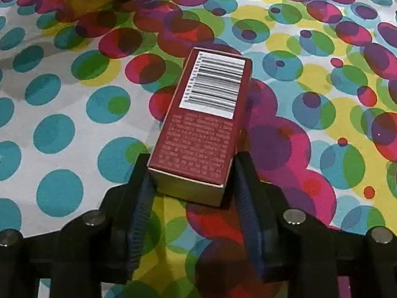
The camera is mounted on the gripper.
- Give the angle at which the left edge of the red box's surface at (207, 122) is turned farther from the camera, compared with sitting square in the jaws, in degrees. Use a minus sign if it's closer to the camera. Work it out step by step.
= Normal (right, down, forward): [0.05, -0.44, -0.90]
Line between the fingertips: [1.00, 0.00, 0.02]
Result: -1
